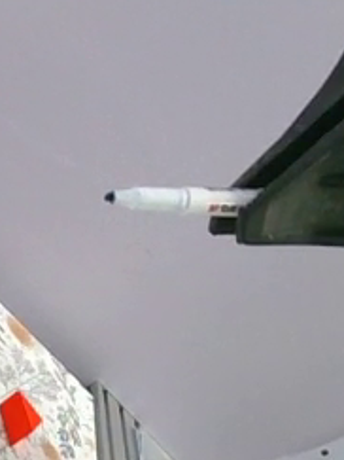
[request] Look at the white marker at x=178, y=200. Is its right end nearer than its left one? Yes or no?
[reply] No.
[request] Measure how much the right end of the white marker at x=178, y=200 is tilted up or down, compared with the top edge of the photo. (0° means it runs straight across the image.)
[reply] Down by 3°.
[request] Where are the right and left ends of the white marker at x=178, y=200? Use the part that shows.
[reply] x=256, y=204 and x=104, y=197
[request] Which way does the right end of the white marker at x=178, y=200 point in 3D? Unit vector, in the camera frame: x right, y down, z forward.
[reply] x=0.89, y=0.06, z=0.46
